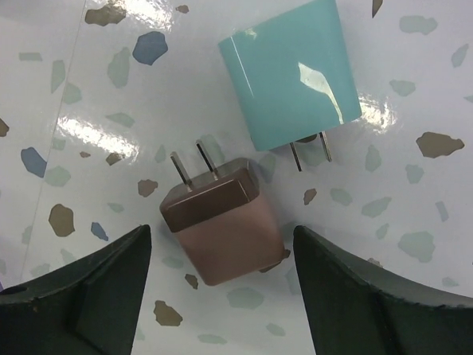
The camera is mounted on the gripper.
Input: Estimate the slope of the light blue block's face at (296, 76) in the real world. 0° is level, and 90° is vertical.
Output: 1°.
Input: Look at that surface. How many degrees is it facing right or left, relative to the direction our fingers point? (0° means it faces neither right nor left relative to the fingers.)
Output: 6° left.
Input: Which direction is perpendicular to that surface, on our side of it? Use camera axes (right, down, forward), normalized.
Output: x=-0.05, y=0.26, z=-0.96
